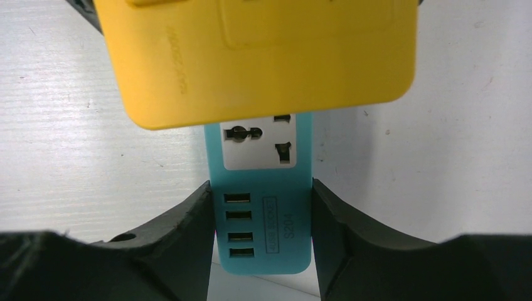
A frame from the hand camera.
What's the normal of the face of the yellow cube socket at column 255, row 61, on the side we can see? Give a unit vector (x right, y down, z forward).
[-0.01, 0.27, -0.96]
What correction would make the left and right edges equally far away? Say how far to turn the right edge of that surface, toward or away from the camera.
turn it 3° away from the camera
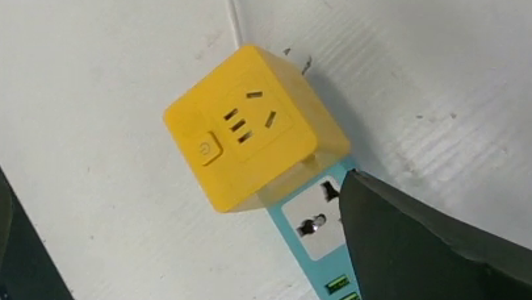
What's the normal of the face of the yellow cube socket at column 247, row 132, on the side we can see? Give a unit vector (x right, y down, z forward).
[-0.34, -0.06, -0.94]
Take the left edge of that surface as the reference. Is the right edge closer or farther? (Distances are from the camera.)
closer
